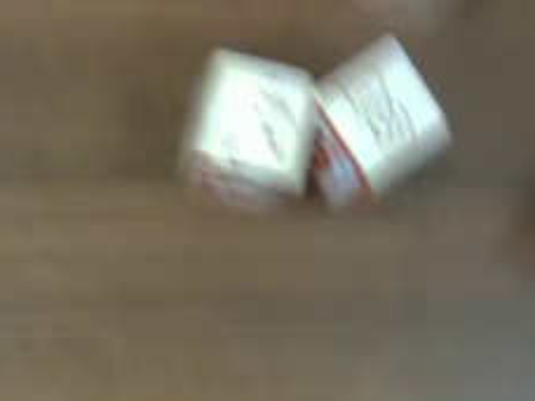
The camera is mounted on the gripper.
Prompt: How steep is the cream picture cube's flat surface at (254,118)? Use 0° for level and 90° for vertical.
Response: 4°

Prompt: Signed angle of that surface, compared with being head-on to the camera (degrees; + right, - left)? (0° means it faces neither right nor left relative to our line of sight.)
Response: 15

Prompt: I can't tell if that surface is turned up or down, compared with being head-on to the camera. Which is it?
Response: up

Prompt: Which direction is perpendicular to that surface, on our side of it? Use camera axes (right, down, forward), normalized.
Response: [0.26, -0.17, -0.95]

